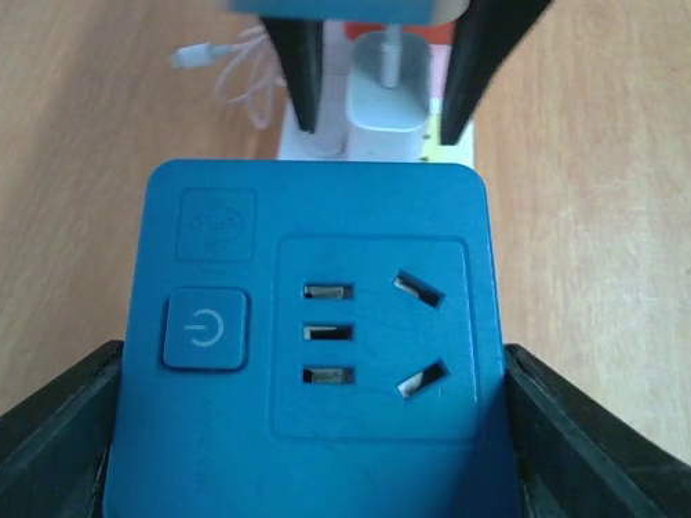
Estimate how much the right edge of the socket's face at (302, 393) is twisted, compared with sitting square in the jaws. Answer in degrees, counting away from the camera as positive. -1
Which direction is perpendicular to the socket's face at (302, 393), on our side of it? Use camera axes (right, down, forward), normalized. [0.04, -0.23, -0.97]
